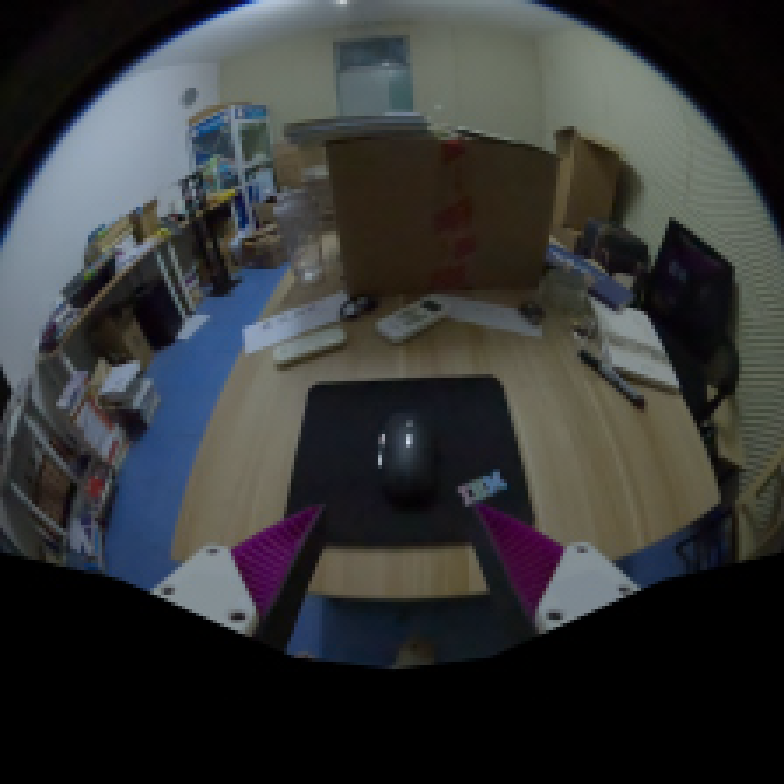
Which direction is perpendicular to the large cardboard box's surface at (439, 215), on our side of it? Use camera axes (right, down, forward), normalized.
(0.11, 0.74, -0.67)

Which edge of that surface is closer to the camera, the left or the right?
Left.

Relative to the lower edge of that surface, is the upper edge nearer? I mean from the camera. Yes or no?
Yes.

